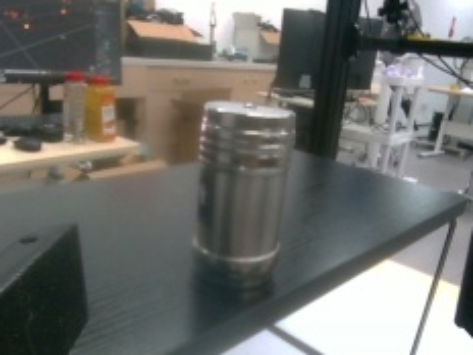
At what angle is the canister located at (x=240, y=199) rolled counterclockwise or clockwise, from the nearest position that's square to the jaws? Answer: Clockwise by 5°
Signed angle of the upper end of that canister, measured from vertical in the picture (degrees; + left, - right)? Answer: -6
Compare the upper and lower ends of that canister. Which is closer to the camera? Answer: Upper
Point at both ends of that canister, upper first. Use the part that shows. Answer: (x=250, y=103) and (x=230, y=292)
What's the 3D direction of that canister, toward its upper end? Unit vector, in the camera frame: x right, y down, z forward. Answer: (0.10, -0.95, -0.29)
